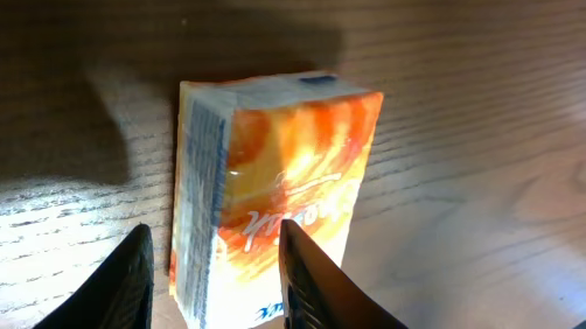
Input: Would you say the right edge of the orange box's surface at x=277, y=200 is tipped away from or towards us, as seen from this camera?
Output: Away from us.
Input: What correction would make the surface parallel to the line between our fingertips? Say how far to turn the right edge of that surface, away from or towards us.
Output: Turn it 27° towards us.
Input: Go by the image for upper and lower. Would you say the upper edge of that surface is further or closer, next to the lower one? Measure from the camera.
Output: Closer.
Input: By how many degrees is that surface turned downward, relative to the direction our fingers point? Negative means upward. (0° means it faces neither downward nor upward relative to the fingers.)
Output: -2
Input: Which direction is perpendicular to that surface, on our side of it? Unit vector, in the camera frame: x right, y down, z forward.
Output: (0.61, 0.43, -0.67)
